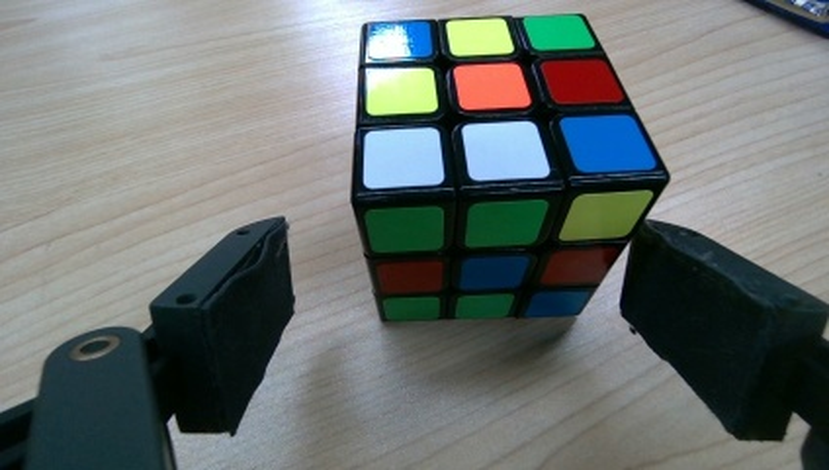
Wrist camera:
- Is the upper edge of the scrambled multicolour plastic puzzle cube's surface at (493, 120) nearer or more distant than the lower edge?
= More distant
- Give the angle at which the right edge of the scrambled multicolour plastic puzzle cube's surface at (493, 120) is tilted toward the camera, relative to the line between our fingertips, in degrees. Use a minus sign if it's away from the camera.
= 2
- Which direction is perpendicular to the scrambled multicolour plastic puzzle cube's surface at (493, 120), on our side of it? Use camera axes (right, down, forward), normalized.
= [-0.03, -0.52, -0.86]
